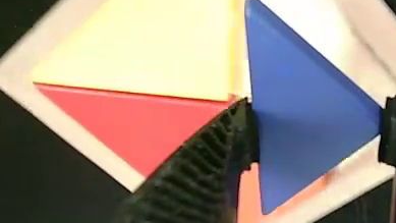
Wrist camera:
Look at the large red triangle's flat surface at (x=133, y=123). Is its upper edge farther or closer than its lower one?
closer
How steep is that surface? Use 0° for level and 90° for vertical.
2 deg
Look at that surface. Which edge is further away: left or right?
left
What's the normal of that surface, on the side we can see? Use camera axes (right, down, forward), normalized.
(-0.29, 0.55, -0.78)
